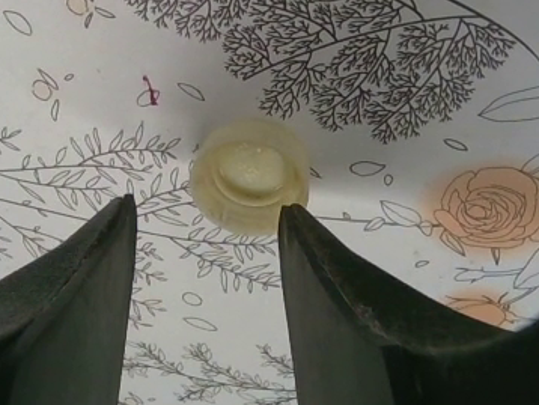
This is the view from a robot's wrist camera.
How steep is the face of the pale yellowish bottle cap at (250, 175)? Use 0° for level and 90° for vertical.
13°
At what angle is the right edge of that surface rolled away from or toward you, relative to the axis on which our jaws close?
9° toward me
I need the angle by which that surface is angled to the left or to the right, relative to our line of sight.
6° to the left
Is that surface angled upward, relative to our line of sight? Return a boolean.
false
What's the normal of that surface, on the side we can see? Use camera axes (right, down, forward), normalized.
(-0.07, 0.41, -0.91)
